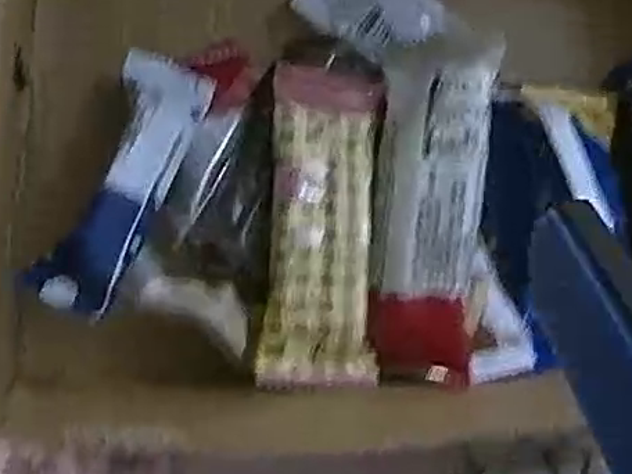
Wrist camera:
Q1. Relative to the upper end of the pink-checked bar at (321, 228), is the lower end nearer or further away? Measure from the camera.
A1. Nearer

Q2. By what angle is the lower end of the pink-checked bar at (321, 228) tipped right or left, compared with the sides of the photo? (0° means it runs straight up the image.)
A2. 5° left

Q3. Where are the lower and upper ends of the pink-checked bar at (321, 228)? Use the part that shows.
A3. (307, 390) and (333, 64)

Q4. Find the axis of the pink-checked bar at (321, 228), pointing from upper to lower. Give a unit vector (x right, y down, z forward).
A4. [-0.08, 0.99, -0.15]

